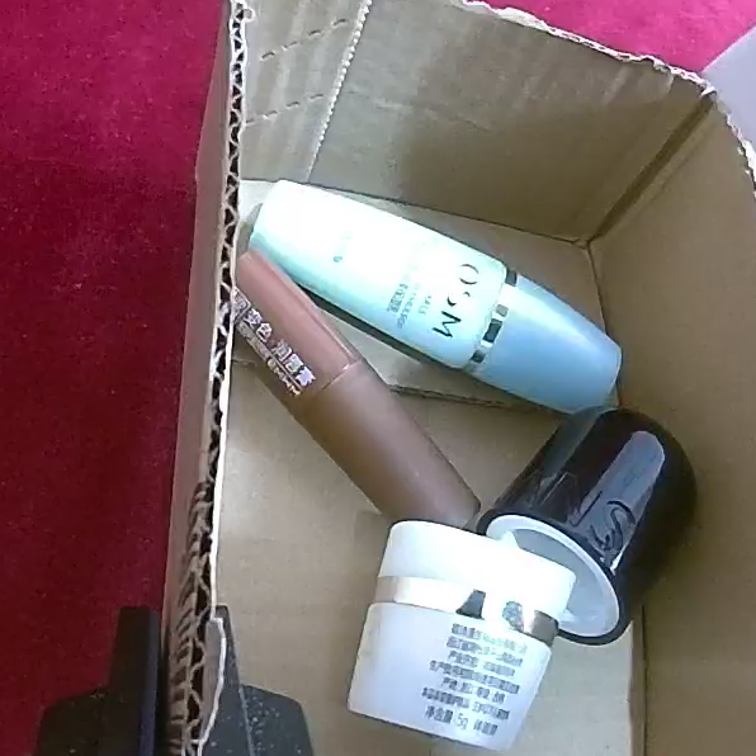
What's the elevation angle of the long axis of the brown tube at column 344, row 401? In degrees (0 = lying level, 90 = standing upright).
7 degrees

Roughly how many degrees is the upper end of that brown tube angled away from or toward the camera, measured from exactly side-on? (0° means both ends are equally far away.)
away by 3 degrees

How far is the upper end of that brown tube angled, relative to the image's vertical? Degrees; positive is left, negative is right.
40

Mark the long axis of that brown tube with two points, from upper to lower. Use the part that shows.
column 227, row 266 and column 456, row 539

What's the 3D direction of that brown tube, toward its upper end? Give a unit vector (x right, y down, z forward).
x=-0.65, y=-0.76, z=0.04

